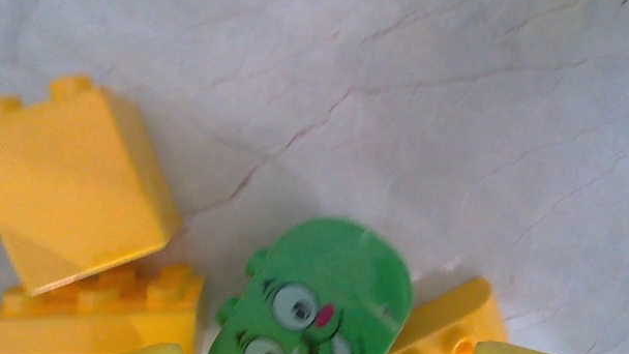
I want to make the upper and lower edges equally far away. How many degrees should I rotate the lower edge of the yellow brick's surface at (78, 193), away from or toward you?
turn it 5 degrees toward me
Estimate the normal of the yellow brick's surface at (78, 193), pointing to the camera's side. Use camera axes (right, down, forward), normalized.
x=0.17, y=0.04, z=-0.98
